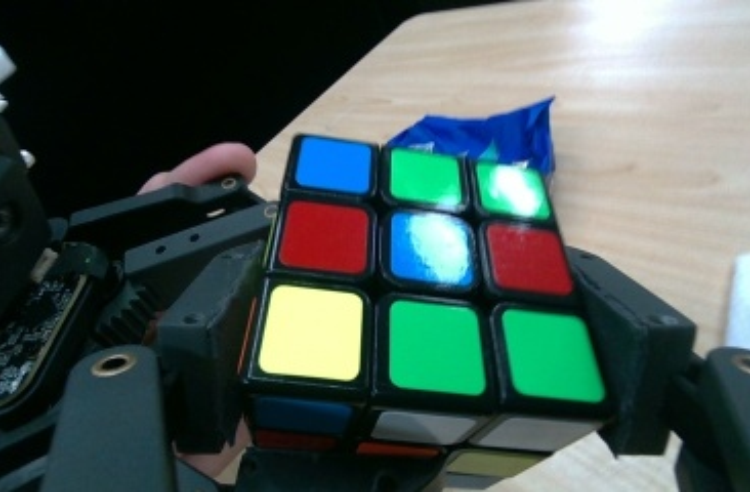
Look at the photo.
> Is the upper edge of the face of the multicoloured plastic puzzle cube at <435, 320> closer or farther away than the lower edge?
Farther away.
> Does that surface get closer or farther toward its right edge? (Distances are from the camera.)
Farther.
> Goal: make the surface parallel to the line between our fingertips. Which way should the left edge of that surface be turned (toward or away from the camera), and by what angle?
Turn it away from the camera by 9°.
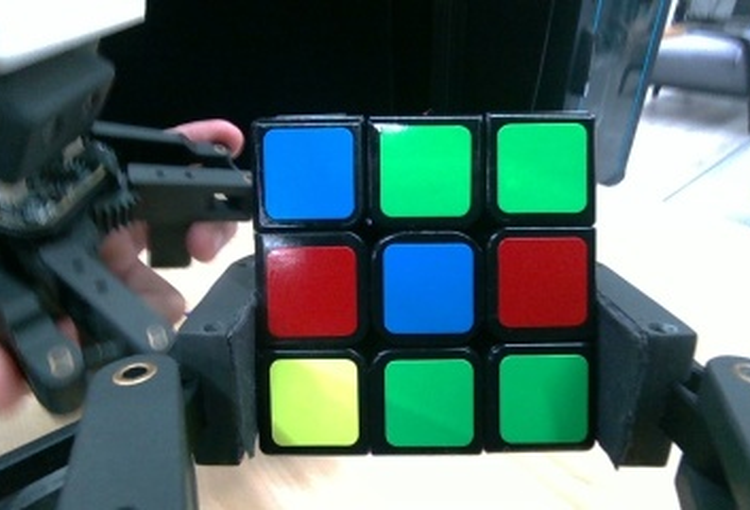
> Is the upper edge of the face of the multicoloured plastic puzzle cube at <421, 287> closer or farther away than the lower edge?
Closer.
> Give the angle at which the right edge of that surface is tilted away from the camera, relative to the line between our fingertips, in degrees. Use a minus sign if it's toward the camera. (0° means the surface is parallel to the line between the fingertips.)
0
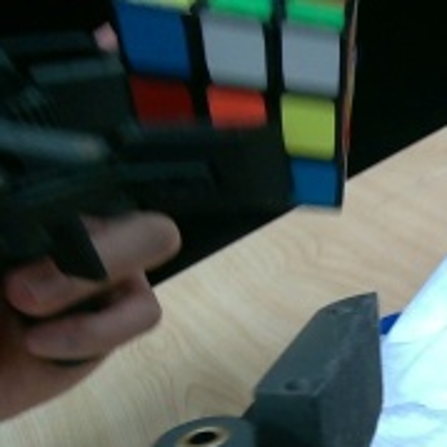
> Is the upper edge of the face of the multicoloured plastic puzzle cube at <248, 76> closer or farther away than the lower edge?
Closer.
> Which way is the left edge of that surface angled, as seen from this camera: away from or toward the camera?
Away.
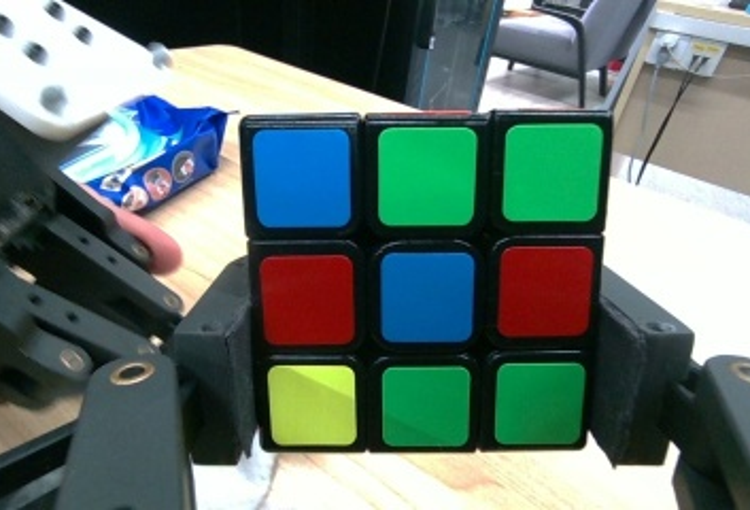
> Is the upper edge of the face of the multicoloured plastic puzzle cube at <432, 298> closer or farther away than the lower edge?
Closer.
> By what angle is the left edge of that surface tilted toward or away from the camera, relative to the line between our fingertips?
Away by 1°.
